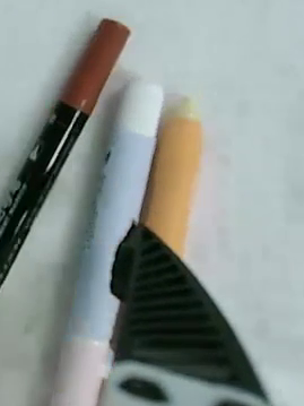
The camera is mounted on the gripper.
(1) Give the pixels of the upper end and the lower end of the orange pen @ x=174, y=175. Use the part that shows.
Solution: x=188, y=99 and x=160, y=252
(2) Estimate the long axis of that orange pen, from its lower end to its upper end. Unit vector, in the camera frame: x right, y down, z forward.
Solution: [0.18, -0.98, -0.06]
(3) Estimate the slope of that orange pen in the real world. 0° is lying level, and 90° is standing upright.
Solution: 3°.
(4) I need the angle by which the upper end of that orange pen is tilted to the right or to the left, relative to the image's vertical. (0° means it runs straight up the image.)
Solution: 10° right.
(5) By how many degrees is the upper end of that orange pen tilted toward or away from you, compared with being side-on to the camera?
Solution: 0°.
